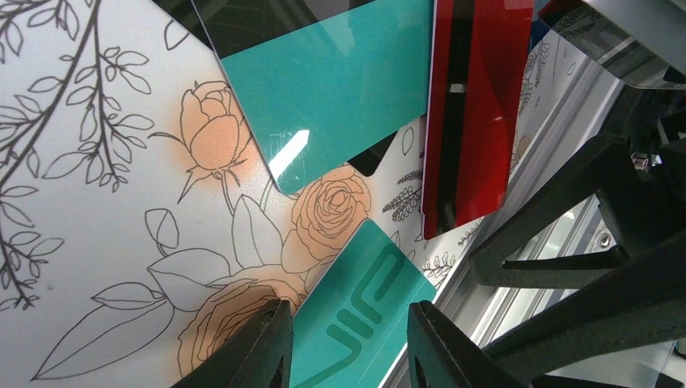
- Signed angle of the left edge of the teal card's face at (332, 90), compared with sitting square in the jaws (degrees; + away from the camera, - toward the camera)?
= -36
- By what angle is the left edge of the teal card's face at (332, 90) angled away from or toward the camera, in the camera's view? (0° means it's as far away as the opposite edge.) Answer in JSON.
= {"direction": "toward", "degrees": 33}
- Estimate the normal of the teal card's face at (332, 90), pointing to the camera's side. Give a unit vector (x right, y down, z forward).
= x=0.57, y=0.22, z=-0.79
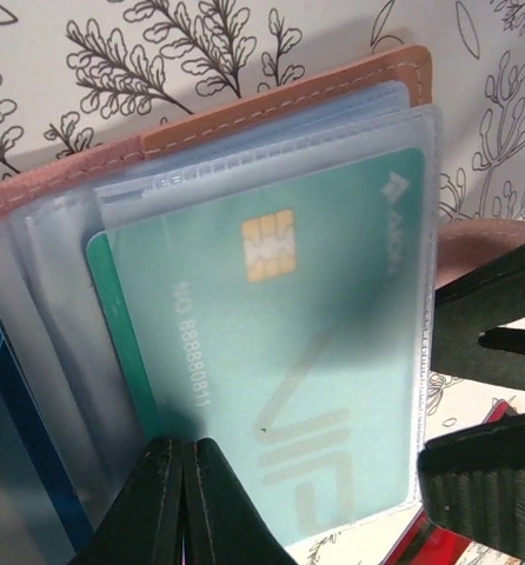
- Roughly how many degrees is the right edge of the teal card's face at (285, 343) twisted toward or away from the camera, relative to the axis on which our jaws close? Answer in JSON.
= {"direction": "away", "degrees": 16}
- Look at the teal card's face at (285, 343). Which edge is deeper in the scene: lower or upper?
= The lower edge.
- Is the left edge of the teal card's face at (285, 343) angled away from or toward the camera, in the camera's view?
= Toward.
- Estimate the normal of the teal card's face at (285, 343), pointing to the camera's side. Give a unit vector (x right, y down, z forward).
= x=0.40, y=0.43, z=-0.81
